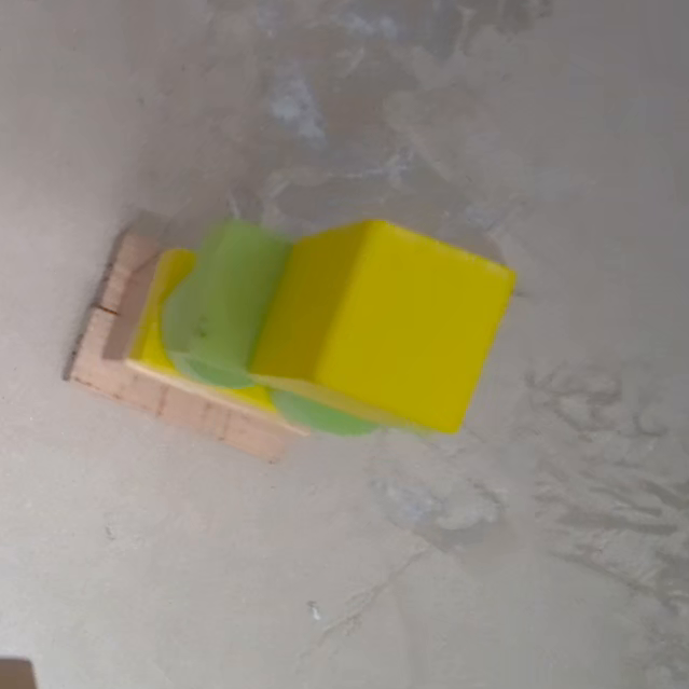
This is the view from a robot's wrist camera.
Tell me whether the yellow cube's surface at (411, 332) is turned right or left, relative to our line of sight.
Right.
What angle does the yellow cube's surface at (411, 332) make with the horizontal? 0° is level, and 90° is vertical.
2°.
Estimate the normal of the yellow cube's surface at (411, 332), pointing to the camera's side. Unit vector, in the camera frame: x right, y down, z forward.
(0.46, 0.03, -0.89)
